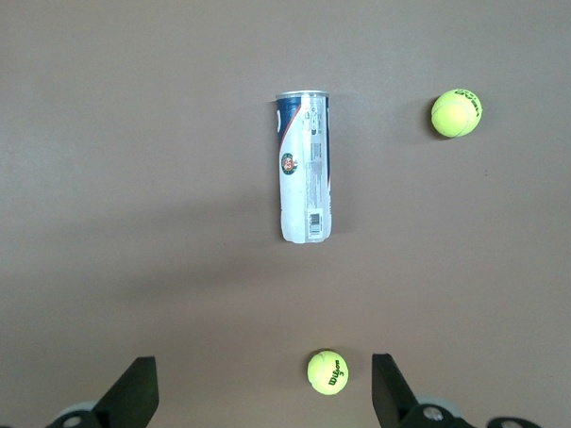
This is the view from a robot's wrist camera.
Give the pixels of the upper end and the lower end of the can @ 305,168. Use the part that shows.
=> 303,90 and 307,242
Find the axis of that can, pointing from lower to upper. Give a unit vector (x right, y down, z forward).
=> [-0.04, -0.98, -0.19]
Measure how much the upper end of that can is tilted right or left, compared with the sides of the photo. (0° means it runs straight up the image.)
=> Left by 1 degree
